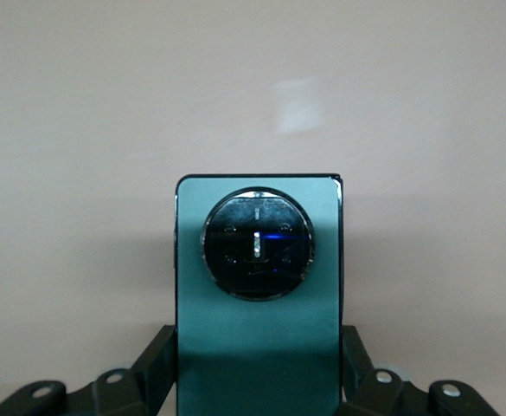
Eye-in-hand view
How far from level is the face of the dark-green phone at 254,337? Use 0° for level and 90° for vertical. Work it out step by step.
Normal (right, down, forward): (-0.09, -0.03, -1.00)
Up: (-0.07, 0.03, -1.00)
Result: 3°

